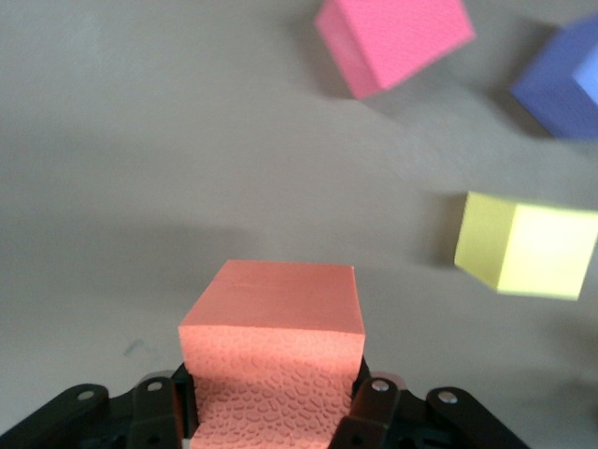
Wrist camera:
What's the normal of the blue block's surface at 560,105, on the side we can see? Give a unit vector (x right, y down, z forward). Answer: (-0.60, 0.79, 0.11)
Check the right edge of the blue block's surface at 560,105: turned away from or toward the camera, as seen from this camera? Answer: toward the camera
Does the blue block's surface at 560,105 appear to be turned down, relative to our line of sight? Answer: yes
